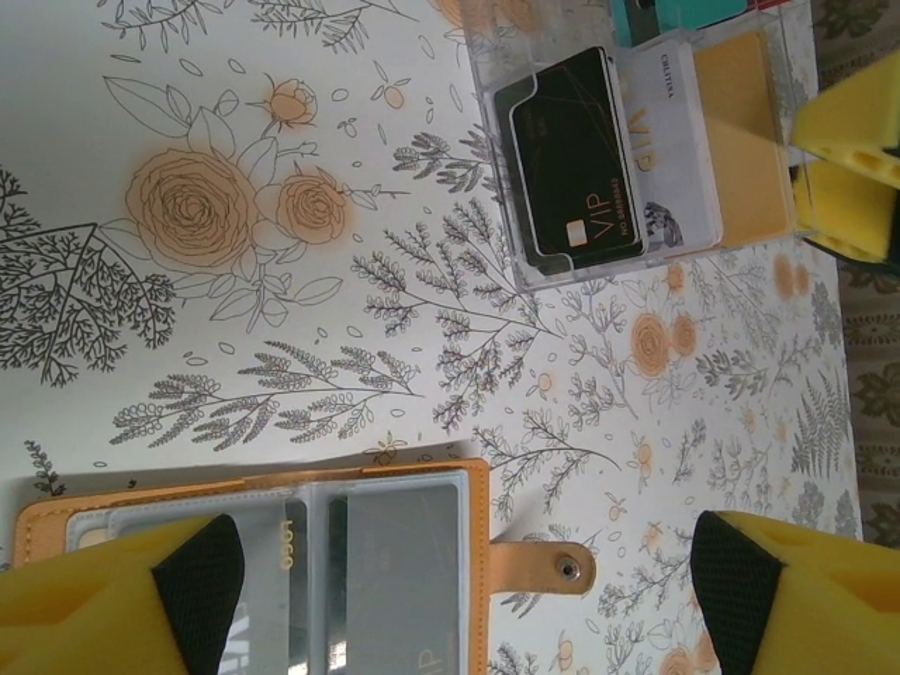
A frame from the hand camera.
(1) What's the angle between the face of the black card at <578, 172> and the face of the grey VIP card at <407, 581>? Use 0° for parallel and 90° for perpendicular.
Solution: 71 deg
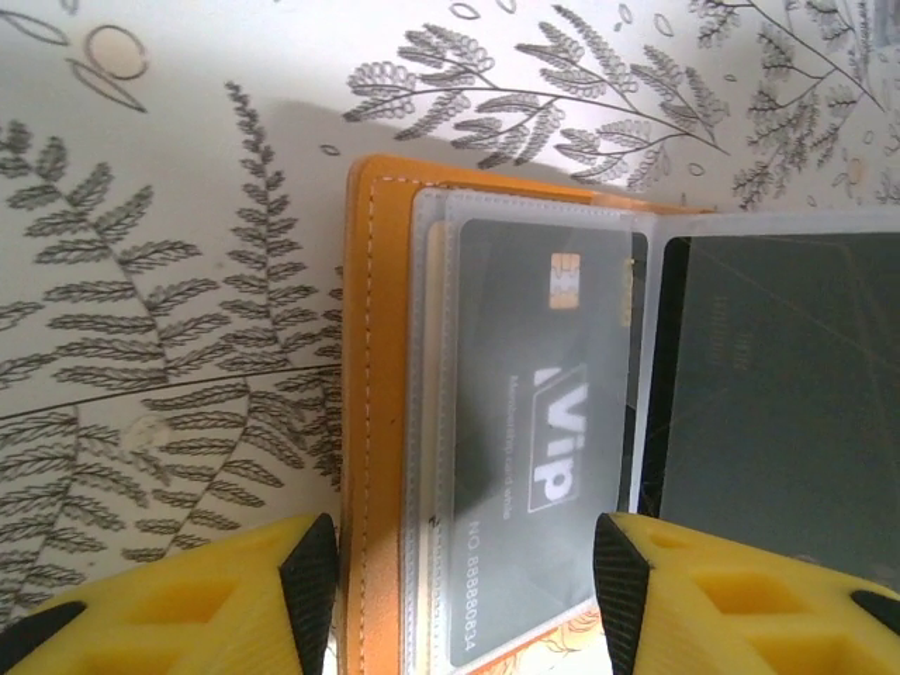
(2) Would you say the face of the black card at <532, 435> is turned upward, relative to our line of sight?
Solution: no
